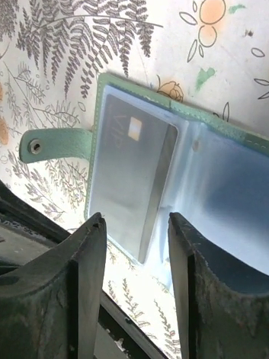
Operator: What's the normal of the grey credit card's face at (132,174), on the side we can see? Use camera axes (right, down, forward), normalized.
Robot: [-0.73, 0.18, -0.66]
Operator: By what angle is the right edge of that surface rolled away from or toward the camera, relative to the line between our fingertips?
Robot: 46 deg toward the camera
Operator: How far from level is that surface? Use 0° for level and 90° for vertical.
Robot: 2 deg
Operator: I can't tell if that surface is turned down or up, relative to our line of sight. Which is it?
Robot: down
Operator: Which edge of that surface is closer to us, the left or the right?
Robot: the right edge
